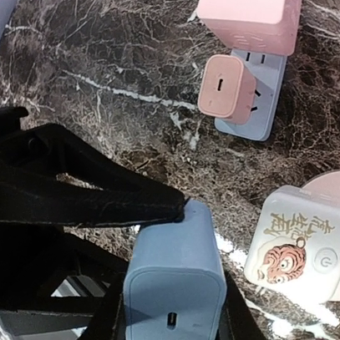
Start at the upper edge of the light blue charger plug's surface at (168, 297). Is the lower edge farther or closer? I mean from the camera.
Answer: farther
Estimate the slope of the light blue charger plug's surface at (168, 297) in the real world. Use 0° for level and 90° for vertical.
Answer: 32 degrees
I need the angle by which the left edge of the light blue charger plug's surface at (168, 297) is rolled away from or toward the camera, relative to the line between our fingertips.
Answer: 0 degrees
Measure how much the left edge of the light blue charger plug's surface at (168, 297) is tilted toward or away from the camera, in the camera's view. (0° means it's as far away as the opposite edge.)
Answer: away by 1 degree
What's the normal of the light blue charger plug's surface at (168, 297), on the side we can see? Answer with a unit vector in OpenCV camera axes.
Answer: (-0.01, 0.28, -0.96)
